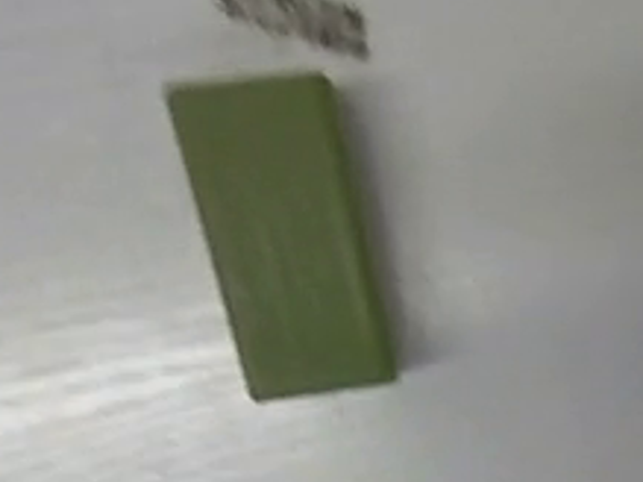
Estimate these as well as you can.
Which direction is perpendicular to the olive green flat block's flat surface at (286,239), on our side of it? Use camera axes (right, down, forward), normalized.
x=-0.13, y=-0.01, z=-0.99
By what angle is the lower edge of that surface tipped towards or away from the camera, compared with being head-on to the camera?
1° towards
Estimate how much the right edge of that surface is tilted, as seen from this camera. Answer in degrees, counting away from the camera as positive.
-9
